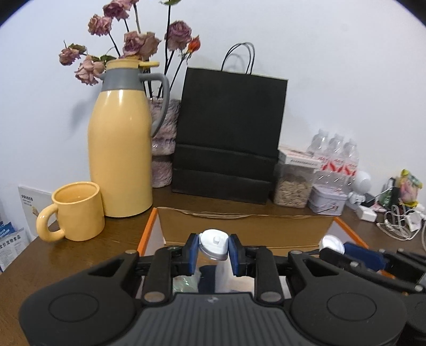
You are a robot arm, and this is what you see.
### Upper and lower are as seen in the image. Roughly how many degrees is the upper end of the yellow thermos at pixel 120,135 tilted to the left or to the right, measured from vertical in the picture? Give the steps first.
Ends: upper 125,55; lower 126,217
Result: 1 degree left

